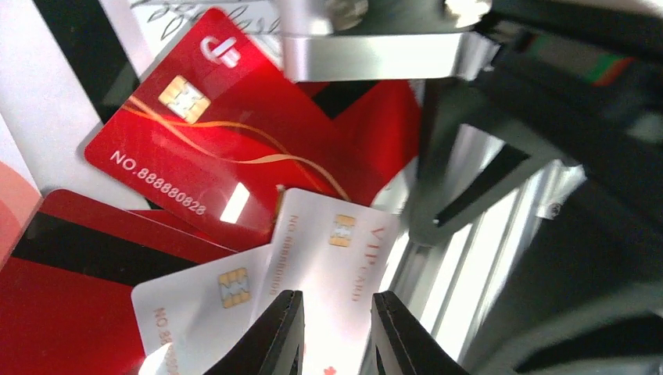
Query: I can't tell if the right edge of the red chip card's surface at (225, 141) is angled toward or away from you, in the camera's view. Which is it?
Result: away
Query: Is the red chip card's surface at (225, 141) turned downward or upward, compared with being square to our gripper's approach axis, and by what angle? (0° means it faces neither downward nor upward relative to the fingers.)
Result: 18° up
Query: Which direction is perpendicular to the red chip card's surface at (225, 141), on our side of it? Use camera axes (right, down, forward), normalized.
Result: [0.55, 0.10, -0.83]
